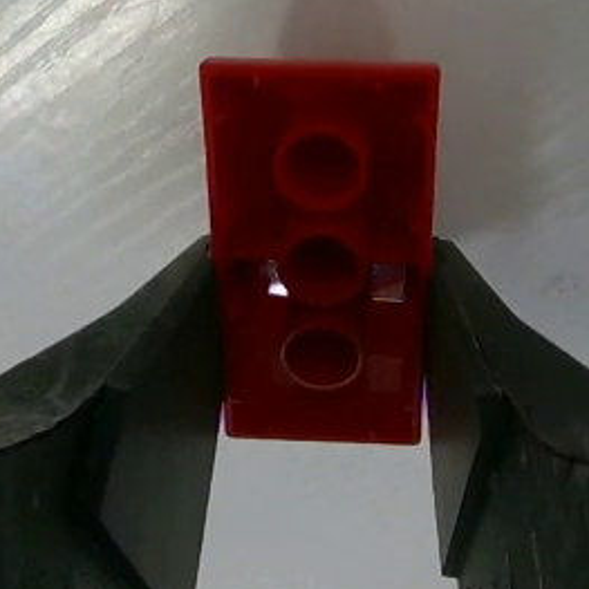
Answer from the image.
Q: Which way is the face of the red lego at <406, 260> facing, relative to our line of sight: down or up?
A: down
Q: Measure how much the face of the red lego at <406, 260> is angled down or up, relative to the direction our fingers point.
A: up by 30°
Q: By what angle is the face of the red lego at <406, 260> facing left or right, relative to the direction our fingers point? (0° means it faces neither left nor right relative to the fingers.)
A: left by 1°
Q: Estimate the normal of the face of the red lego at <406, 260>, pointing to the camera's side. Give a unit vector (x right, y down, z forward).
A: x=-0.09, y=0.48, z=-0.87
